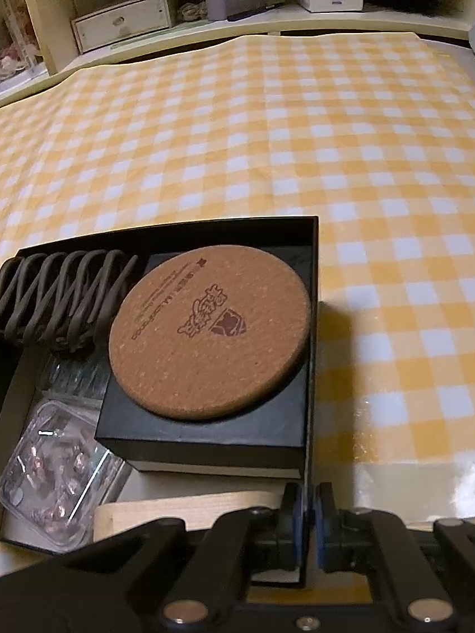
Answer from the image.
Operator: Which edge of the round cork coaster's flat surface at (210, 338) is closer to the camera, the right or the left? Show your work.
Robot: Normal (right, down, forward): [-0.20, -0.59, -0.78]
Result: right
